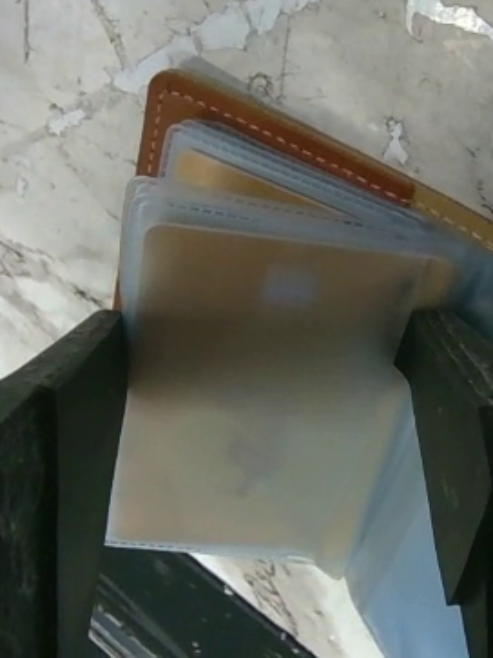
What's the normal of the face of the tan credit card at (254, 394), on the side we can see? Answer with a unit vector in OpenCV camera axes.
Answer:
[-0.02, 0.59, -0.81]
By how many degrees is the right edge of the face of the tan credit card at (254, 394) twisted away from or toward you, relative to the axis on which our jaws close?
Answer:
Away from me by 2 degrees.
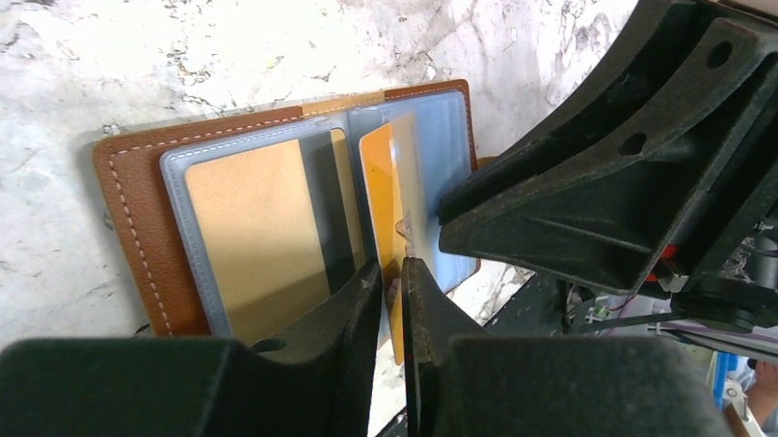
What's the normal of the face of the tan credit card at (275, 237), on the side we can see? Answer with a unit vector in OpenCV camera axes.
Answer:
[0.73, 0.13, -0.67]
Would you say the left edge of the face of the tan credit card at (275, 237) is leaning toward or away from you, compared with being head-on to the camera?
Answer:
Toward me.
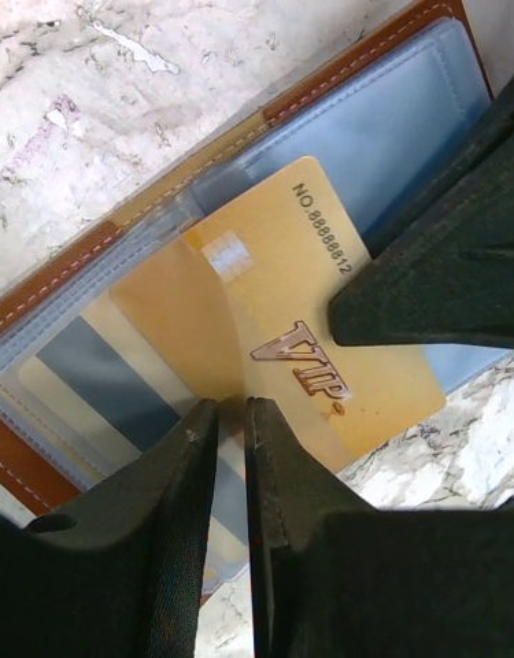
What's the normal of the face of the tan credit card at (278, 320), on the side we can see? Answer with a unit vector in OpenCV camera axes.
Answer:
[0.22, 0.42, -0.88]
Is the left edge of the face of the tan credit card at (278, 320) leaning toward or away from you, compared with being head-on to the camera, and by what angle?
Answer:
Toward me by 16 degrees.
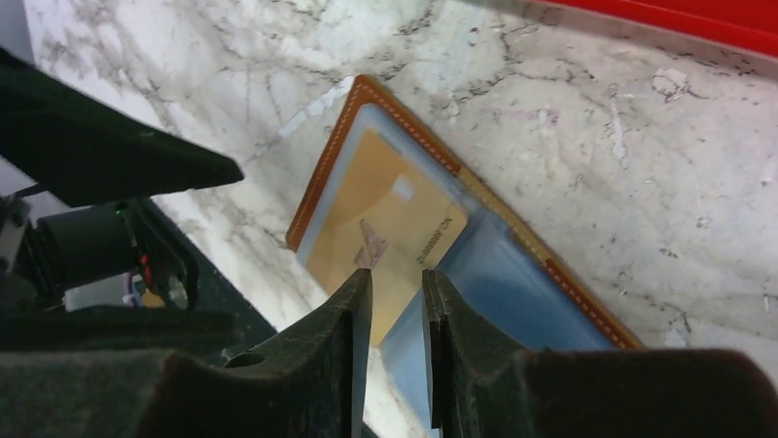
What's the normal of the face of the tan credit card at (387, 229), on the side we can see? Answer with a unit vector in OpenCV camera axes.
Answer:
[-0.64, 0.25, -0.73]
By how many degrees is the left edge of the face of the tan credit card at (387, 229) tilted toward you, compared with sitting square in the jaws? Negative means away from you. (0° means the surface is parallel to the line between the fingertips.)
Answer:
-37
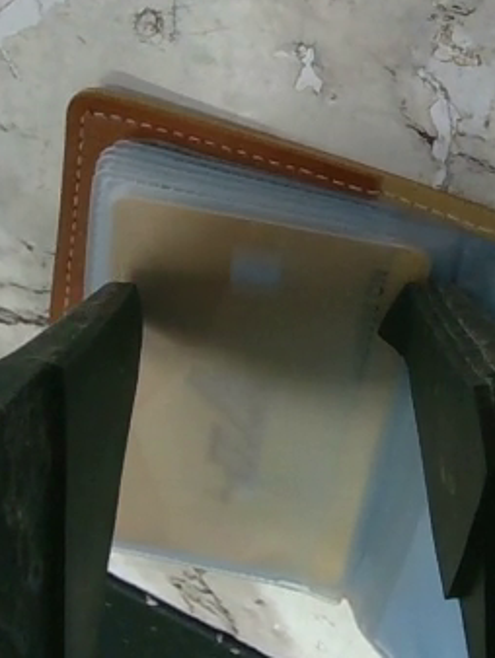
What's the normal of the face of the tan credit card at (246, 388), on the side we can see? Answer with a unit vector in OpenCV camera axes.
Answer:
[-0.18, 0.55, -0.81]
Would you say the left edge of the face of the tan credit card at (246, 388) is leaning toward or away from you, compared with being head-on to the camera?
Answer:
Away from me.
